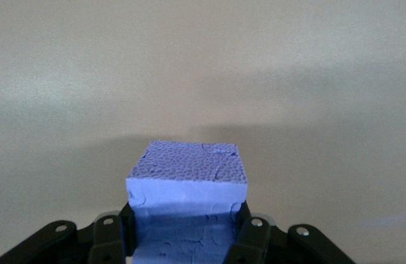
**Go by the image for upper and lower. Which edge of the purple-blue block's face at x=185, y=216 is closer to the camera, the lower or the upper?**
Upper

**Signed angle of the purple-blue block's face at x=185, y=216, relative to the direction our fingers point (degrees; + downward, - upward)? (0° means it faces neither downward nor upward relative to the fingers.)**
6

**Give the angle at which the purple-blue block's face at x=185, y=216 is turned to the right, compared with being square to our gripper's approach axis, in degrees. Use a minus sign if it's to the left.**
-1

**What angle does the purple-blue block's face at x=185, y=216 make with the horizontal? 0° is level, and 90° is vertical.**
7 deg

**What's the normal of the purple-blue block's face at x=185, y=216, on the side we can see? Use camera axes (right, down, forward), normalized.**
x=-0.03, y=0.25, z=-0.97

